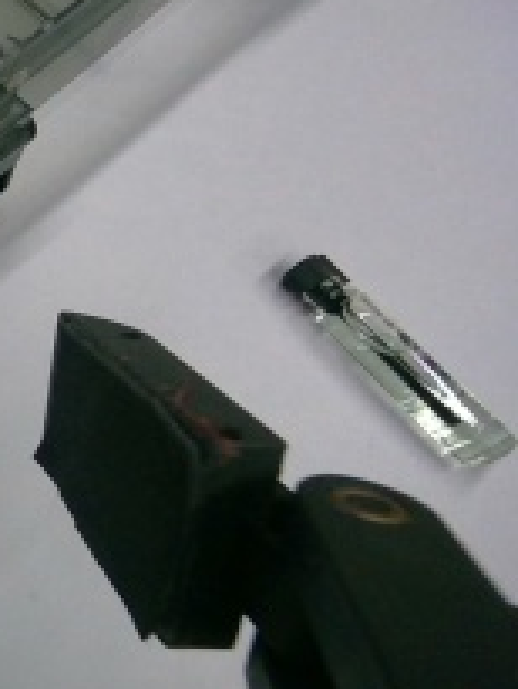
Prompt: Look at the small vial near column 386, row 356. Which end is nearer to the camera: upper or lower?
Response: Upper.

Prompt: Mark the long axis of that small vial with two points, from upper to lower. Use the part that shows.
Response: column 297, row 264 and column 488, row 461

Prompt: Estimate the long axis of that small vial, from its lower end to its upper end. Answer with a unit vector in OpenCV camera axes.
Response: x=-0.60, y=-0.75, z=-0.27

